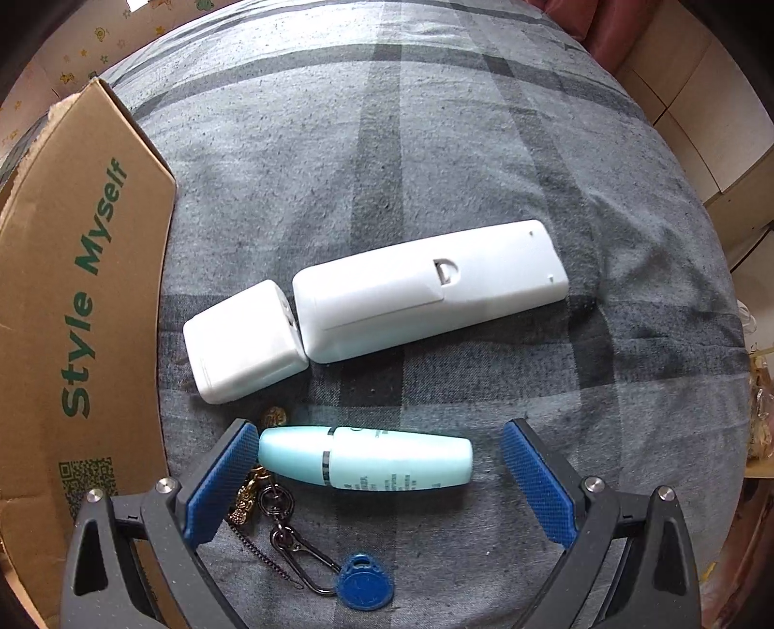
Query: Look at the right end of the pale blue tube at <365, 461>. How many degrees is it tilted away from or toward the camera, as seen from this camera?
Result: 5° toward.
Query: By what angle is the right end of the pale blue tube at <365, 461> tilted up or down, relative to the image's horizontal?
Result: 6° down.
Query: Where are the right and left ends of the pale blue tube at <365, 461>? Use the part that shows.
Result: <472, 466> and <258, 444>
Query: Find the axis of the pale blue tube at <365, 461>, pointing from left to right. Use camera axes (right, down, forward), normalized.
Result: (1.00, 0.07, -0.04)
